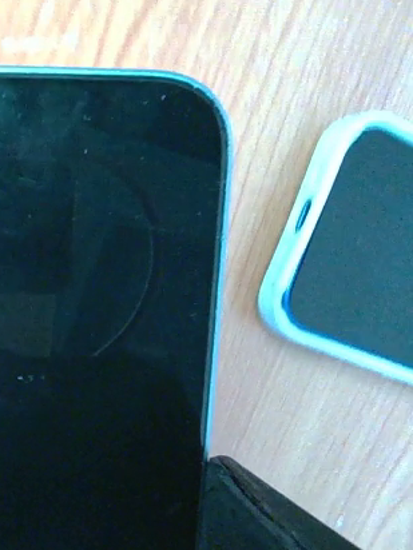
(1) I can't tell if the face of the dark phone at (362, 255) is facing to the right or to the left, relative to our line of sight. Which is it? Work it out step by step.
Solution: Normal (right, down, forward): x=0.56, y=0.13, z=-0.82
Result: to the right
